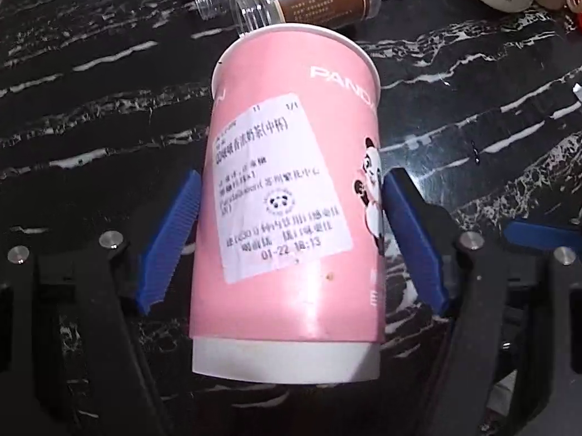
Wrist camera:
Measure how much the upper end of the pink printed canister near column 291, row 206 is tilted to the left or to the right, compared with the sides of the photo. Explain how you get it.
Ends: upper column 301, row 24; lower column 280, row 384
Result: To the right by 3 deg.
